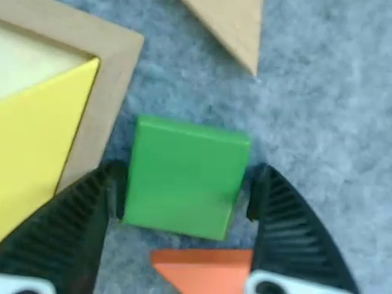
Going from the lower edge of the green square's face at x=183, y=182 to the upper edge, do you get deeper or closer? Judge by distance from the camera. closer
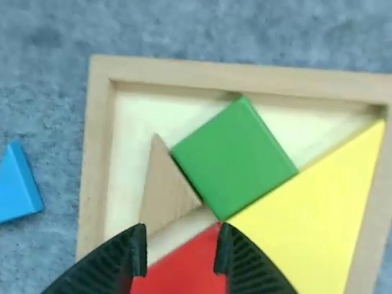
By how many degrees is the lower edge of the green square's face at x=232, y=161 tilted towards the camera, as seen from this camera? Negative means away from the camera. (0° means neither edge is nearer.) -6
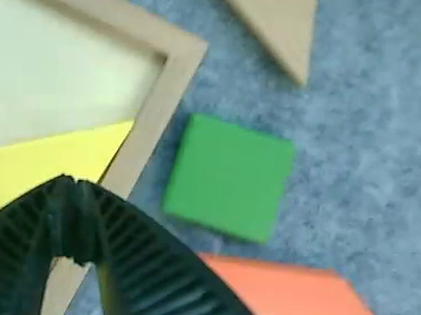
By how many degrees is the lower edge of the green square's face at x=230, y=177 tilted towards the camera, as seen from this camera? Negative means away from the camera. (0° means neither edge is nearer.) -8
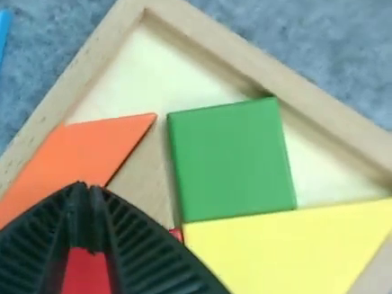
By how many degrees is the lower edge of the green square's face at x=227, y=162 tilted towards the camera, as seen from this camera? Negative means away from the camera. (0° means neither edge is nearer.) 1
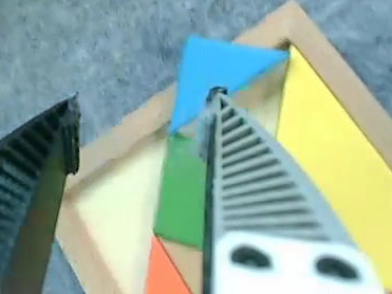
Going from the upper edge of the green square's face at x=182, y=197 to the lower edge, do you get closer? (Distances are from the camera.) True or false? false
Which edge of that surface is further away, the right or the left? left
